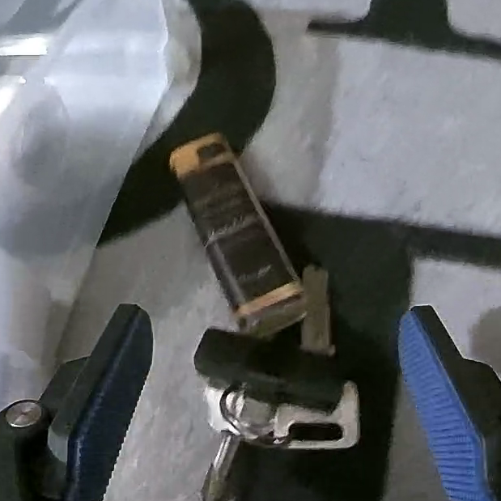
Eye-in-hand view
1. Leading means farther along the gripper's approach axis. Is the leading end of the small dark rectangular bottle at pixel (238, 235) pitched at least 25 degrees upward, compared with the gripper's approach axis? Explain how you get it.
Ends: upper (196, 140); lower (280, 330)
Axis, lower to upper (right, down, forward): (-0.35, -0.78, 0.52)
Fingers: (0.04, -0.36, 0.93)
Result: yes
